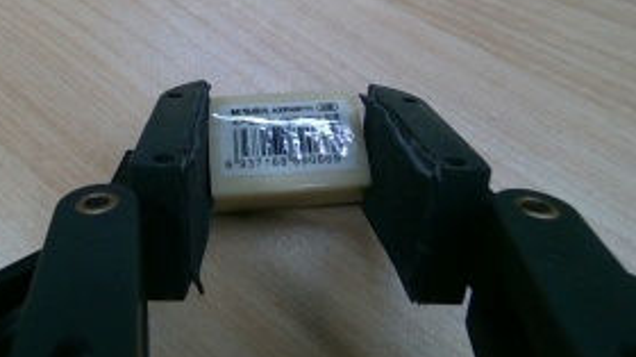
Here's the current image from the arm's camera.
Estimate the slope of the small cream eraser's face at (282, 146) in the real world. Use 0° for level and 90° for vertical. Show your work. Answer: Normal (right, down, forward): [0.14, -0.31, -0.94]
Up: [0.12, -0.35, -0.93]
Result: 2 degrees
